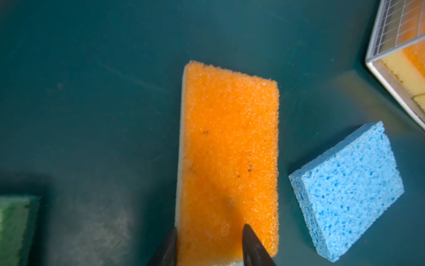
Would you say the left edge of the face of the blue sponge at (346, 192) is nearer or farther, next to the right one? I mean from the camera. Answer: Nearer.
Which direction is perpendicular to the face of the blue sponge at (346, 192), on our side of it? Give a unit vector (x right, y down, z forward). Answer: [0.31, -0.14, -0.94]
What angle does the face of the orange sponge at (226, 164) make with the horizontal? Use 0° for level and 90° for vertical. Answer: 2 degrees.
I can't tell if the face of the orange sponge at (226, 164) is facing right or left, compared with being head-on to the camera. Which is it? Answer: Right.
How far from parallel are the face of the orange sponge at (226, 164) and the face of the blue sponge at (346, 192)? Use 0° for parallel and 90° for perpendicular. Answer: 2 degrees.
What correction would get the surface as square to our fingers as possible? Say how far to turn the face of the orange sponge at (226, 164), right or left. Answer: Turn it 21 degrees left.
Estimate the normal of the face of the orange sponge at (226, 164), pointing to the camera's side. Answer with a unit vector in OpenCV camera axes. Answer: [0.34, -0.16, -0.93]
